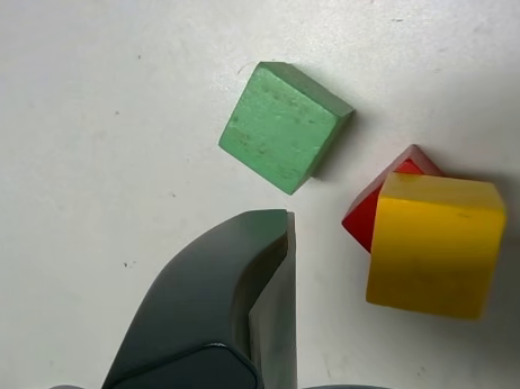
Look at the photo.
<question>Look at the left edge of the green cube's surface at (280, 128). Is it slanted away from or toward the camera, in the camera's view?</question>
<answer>Away</answer>
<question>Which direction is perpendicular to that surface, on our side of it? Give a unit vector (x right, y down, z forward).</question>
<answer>x=-0.30, y=0.26, z=-0.92</answer>
